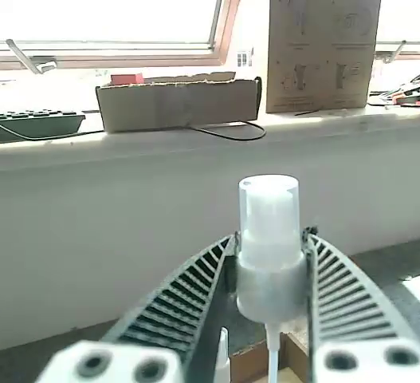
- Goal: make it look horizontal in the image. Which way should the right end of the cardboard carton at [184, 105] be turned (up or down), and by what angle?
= Turn it 6 deg down
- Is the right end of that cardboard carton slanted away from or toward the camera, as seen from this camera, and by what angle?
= 3 deg toward the camera
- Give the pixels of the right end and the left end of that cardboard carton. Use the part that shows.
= [262, 97] and [99, 114]
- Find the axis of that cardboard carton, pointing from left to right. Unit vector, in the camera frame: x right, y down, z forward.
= [0.99, -0.14, -0.01]
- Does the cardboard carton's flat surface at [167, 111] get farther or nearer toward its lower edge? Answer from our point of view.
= Farther
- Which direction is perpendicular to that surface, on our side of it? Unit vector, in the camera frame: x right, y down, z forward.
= [0.04, 0.46, -0.89]
